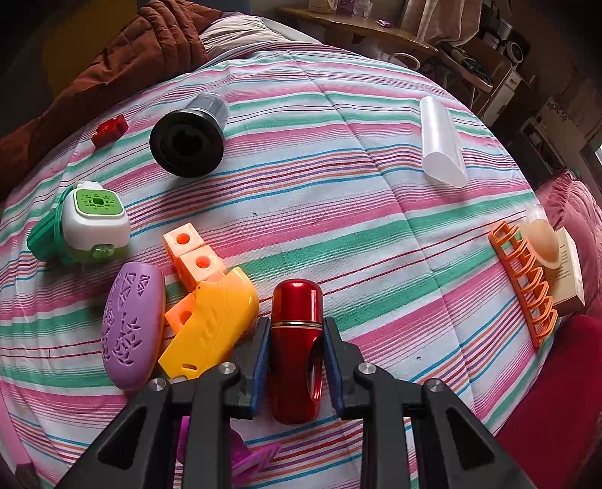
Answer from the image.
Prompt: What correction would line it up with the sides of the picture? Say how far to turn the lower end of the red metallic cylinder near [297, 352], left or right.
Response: turn it 3 deg right

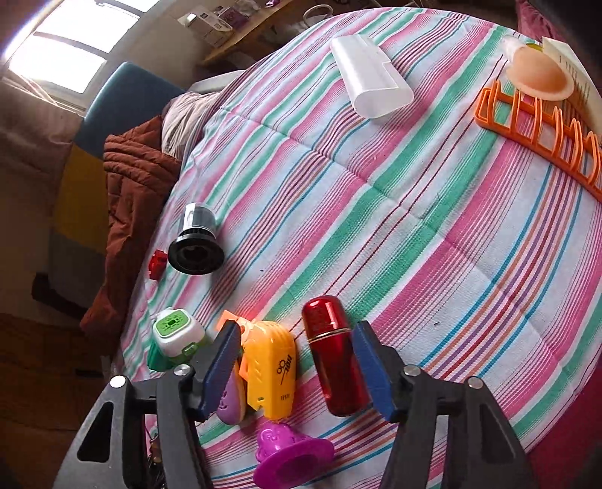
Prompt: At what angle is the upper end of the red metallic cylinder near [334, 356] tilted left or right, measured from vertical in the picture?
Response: 14 deg left

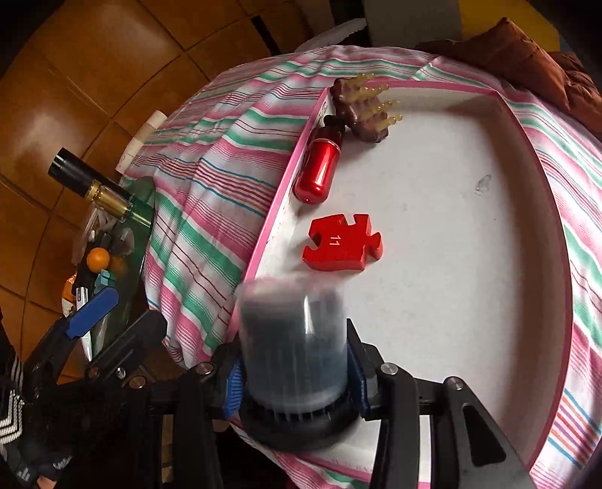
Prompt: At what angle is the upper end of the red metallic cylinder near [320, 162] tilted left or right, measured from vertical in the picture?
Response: 16 deg right

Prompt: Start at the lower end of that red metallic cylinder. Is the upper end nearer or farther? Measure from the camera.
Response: farther

